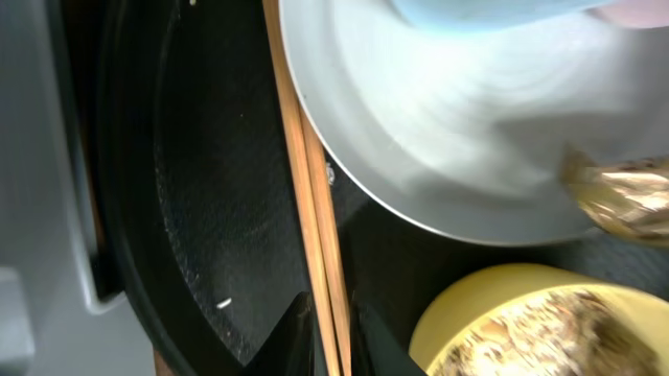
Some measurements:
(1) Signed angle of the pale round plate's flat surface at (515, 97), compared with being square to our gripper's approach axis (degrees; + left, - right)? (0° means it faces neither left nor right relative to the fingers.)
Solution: -2
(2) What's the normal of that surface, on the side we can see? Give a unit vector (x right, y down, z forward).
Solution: [0.02, 0.20, -0.98]
